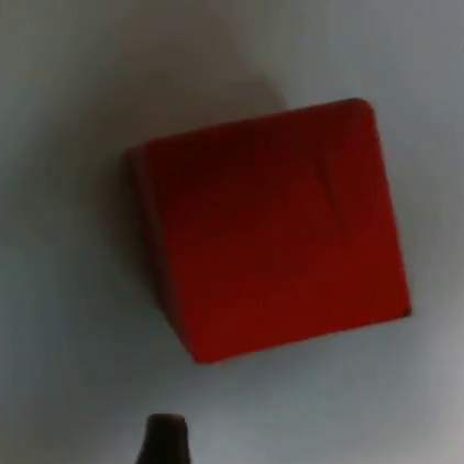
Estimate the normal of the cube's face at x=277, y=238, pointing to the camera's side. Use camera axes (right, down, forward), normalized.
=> [0.23, 0.00, -0.97]
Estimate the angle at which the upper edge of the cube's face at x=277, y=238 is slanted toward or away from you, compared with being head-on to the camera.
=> Toward me by 1°.
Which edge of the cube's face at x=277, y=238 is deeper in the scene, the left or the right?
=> The right edge.
